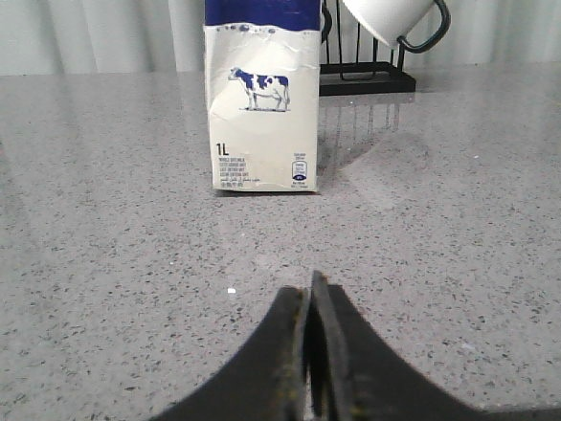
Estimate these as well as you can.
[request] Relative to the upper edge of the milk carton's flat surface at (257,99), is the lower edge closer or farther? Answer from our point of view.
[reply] farther
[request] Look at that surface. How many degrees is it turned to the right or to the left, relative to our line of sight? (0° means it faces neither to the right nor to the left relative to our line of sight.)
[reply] 6° left
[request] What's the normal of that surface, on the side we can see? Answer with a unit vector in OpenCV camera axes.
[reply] [-0.05, 0.44, -0.90]
